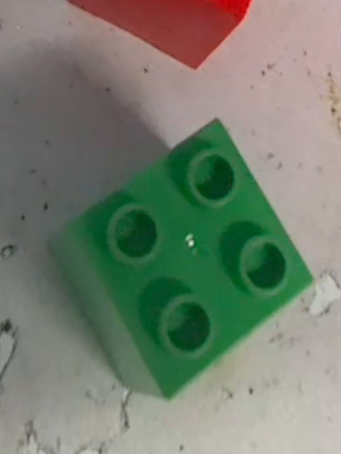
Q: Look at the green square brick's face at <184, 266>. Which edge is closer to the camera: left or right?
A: The left edge
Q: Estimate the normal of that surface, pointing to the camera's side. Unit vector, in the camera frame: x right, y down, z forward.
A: (0.13, -0.09, -0.99)
